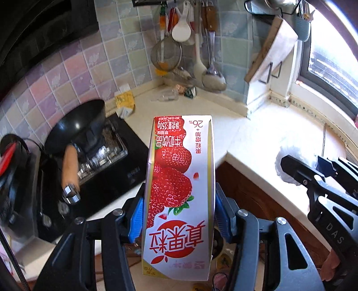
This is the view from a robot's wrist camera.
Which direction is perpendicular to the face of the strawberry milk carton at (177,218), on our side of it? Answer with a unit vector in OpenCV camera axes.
[-0.09, -0.47, -0.88]
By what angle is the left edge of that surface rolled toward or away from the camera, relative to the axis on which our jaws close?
Away from the camera by 7°.
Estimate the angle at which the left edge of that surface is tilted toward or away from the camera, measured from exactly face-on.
Away from the camera by 6°.
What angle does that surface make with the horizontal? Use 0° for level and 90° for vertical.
15°.
